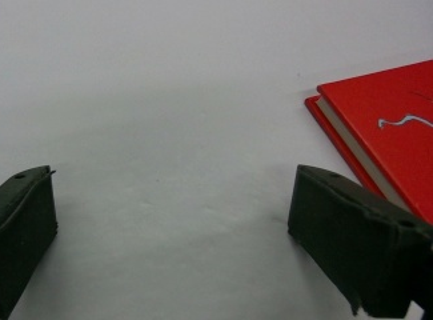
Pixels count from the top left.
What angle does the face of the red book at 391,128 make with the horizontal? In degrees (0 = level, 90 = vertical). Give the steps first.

Normal (right, down, forward): (0.19, -0.50, -0.84)
Up: (0.21, -0.49, -0.85)
Result: 1°

